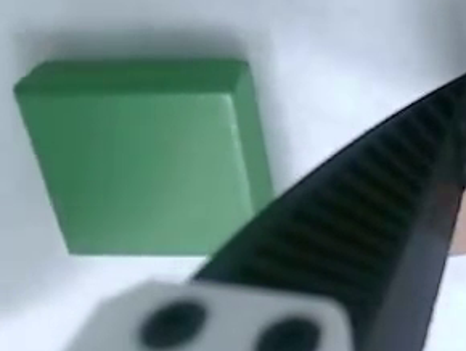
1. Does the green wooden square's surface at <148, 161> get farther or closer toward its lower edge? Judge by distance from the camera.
farther
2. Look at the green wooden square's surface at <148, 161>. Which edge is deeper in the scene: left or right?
left
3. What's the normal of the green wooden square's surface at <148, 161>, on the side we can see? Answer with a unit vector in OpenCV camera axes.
[-0.30, 0.62, -0.72]
